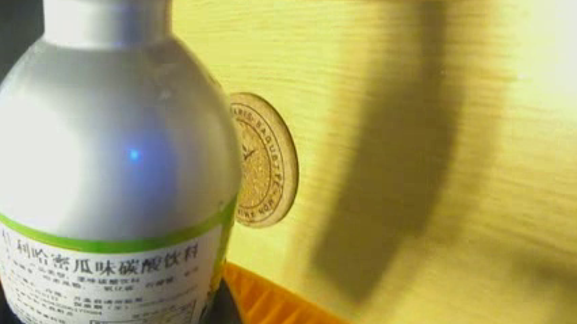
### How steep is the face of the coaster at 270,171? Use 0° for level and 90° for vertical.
1 degree.

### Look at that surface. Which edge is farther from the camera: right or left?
Left.

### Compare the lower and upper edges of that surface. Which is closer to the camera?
Upper.

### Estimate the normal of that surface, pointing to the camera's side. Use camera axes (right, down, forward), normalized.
(-0.70, 0.17, -0.69)

